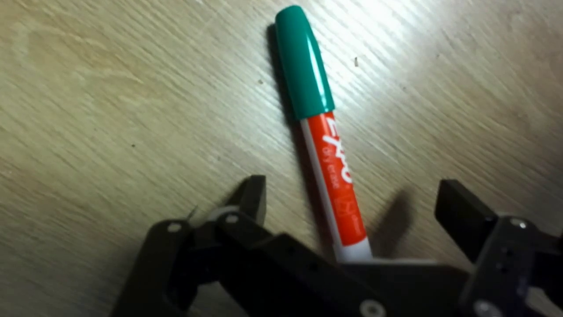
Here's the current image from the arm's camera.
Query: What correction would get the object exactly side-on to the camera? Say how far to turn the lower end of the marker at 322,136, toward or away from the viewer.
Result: turn it toward the viewer by 2 deg
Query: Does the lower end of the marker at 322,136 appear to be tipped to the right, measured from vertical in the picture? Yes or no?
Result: yes
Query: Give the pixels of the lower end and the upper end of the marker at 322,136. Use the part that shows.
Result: 355,262 and 289,6
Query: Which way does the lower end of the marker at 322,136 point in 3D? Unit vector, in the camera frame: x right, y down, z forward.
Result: [0.26, 0.96, 0.06]
